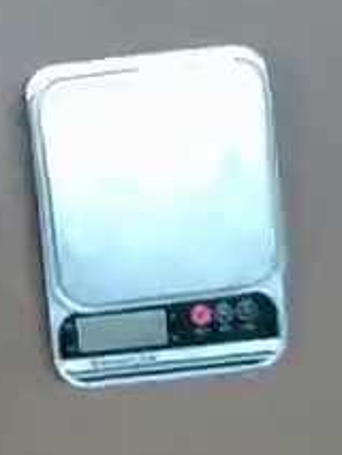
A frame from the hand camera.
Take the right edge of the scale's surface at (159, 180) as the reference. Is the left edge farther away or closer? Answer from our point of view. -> Closer.
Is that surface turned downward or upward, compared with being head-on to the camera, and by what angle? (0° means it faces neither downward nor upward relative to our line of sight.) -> Down by 5 deg.
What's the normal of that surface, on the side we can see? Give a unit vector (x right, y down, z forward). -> (0.26, 0.14, -0.96)
